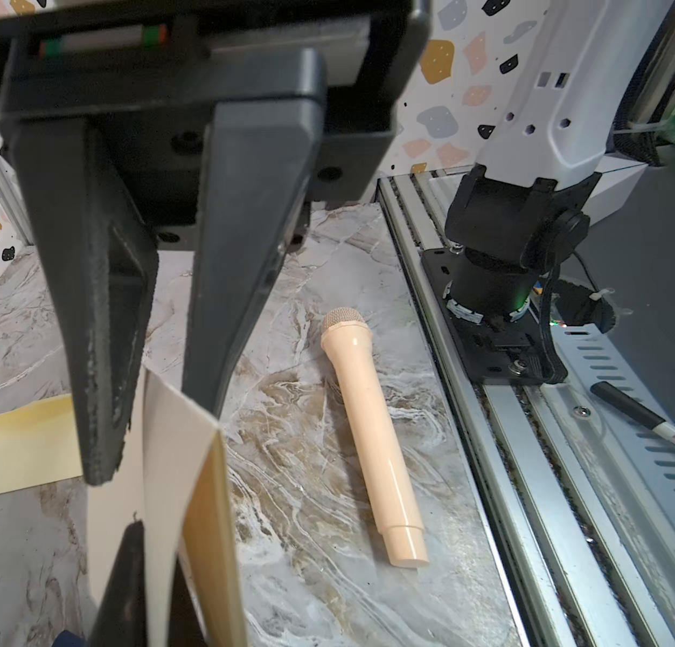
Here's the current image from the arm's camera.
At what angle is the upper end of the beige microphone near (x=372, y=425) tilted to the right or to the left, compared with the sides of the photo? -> 16° to the left
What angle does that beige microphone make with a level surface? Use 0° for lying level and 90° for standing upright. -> 2°
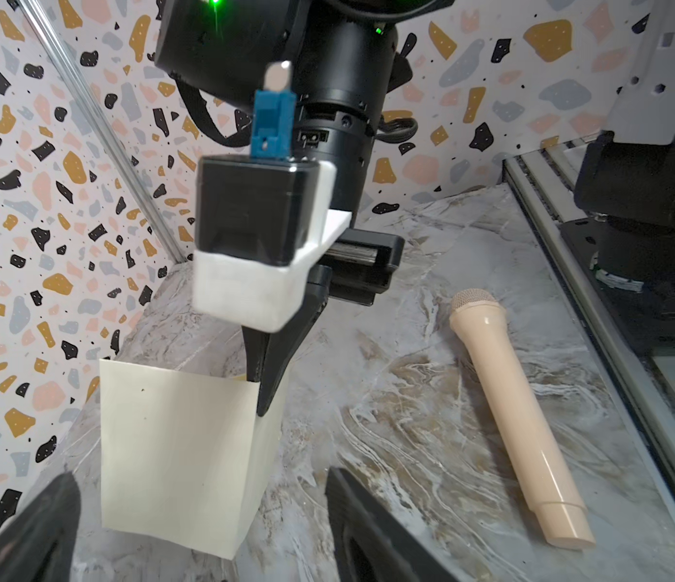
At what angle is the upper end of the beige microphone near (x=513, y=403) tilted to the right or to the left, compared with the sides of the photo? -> 23° to the left
